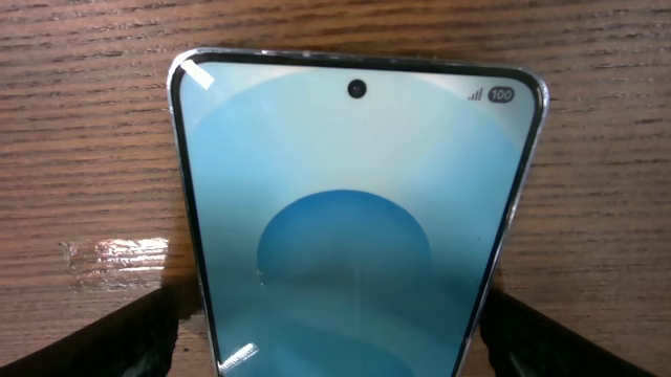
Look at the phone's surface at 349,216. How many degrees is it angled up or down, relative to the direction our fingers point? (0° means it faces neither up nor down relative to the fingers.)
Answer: Up by 1 degree
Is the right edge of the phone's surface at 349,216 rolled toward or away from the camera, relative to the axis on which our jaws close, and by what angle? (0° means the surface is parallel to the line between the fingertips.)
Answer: 0 degrees
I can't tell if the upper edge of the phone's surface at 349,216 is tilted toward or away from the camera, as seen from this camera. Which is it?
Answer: Toward the camera
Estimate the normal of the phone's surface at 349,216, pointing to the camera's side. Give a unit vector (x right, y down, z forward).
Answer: (-0.01, 0.42, -0.91)
